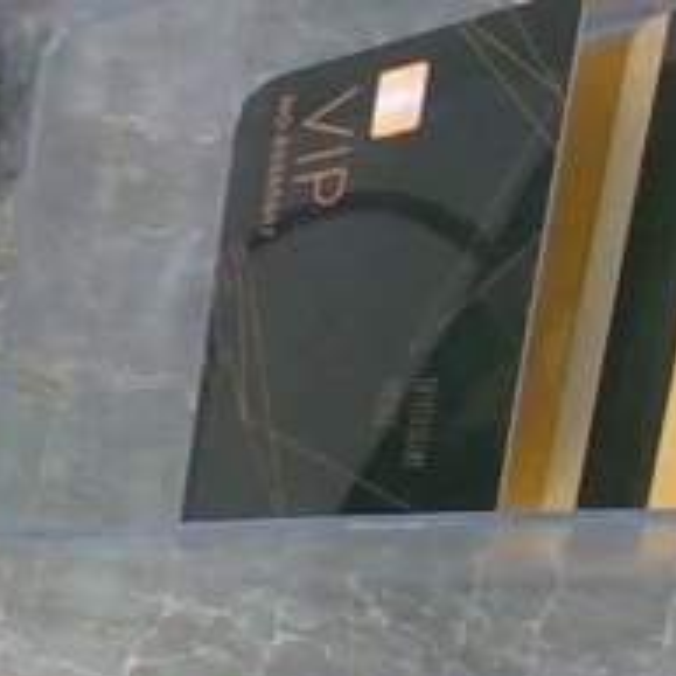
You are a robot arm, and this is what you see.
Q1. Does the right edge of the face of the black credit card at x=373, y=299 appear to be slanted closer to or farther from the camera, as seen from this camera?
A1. closer to the camera

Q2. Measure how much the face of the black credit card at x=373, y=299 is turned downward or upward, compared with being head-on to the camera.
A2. 18 deg upward

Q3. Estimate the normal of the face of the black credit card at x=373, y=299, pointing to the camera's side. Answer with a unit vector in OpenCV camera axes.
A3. [-0.54, -0.25, -0.81]

